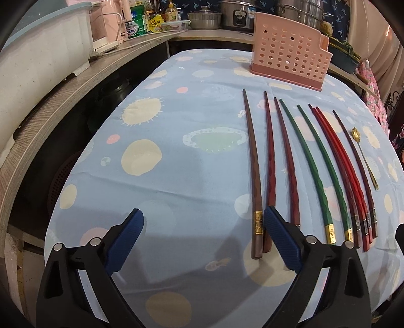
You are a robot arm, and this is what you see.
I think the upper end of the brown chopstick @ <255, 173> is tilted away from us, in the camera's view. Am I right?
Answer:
Yes
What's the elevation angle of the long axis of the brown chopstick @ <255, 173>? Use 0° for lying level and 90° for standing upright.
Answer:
0 degrees
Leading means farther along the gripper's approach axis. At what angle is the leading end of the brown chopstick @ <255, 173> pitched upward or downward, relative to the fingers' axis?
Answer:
Upward by 41 degrees
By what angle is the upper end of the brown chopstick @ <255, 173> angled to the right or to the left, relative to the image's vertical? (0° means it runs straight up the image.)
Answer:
To the left by 4 degrees
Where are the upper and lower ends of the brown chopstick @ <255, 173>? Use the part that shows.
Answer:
<243, 88> and <256, 259>
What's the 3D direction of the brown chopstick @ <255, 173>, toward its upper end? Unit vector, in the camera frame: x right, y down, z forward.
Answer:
x=0.12, y=-0.82, z=0.56
